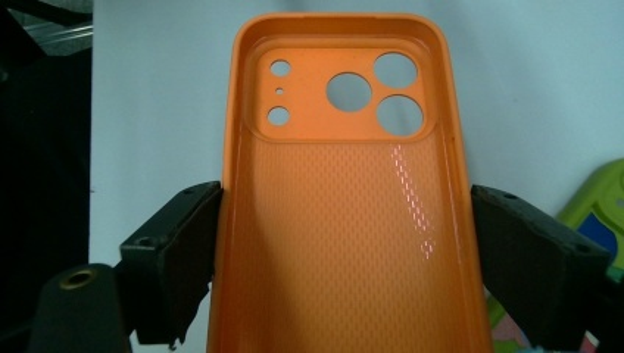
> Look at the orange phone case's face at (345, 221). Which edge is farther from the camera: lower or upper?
The upper edge
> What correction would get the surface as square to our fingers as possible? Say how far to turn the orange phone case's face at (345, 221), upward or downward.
Turn it 36° downward
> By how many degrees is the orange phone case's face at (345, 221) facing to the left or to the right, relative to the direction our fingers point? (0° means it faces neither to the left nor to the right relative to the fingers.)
0°
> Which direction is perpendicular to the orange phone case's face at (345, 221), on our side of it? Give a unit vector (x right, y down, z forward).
[0.01, -0.31, -0.95]
